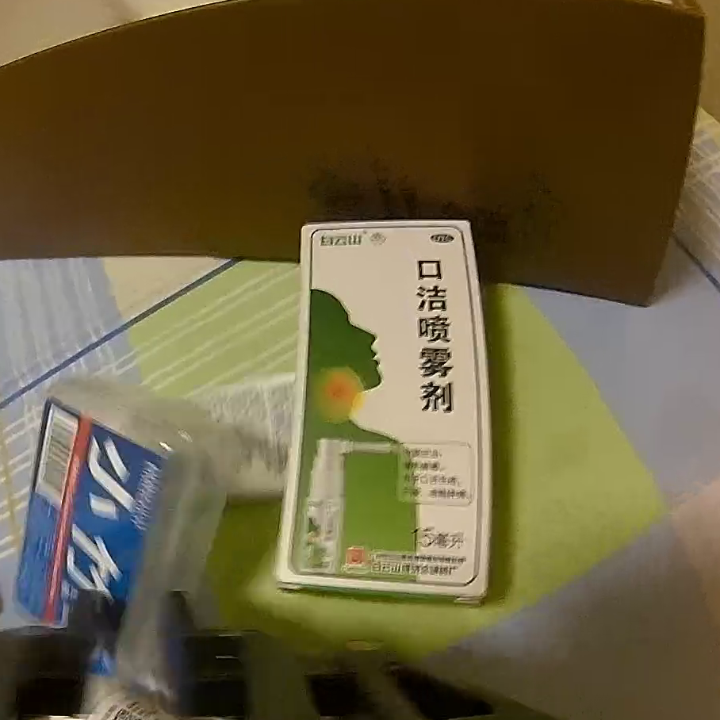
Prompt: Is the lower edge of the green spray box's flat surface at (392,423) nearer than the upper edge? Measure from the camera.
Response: Yes

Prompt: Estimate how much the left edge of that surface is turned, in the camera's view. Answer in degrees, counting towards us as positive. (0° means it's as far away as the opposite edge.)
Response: -1

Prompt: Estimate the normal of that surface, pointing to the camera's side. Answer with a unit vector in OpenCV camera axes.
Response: x=-0.07, y=-0.44, z=-0.90

